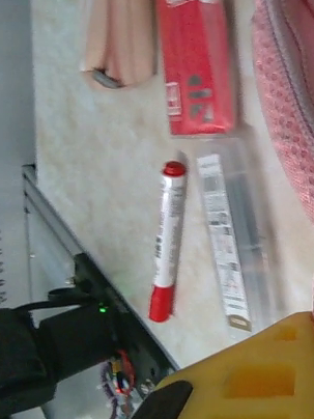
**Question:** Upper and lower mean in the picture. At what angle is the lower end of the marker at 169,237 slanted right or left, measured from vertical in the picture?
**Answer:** left by 5 degrees

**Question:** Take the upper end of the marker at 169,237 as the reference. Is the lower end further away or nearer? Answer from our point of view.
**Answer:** further away

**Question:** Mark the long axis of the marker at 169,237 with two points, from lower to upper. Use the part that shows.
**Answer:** 161,322 and 177,156

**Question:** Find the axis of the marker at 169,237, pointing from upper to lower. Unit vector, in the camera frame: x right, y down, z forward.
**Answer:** x=-0.06, y=0.87, z=0.49

